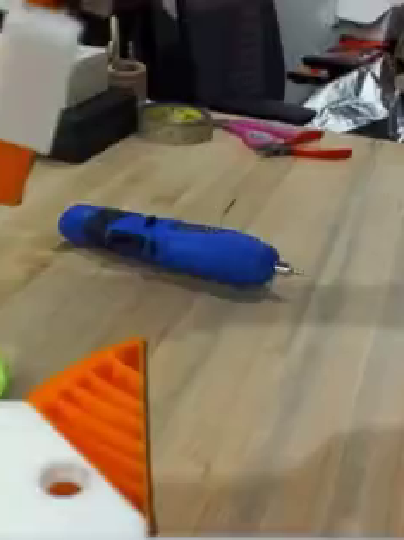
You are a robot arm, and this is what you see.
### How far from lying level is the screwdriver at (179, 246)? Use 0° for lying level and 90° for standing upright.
2°

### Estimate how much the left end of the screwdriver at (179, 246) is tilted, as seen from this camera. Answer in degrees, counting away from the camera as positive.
21

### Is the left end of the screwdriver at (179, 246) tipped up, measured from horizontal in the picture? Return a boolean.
true

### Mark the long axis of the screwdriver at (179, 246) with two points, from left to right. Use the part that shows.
(60, 217) and (301, 275)

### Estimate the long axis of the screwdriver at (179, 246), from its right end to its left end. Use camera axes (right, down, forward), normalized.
[-0.92, -0.24, 0.30]

